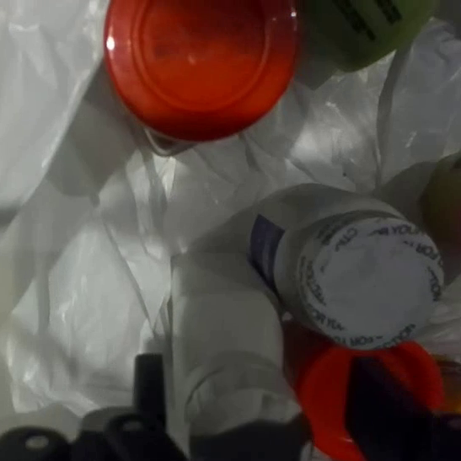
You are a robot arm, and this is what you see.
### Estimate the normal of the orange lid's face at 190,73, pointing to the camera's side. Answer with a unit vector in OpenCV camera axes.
x=0.11, y=0.21, z=-0.97

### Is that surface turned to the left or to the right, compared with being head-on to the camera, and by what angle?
Right by 2°.

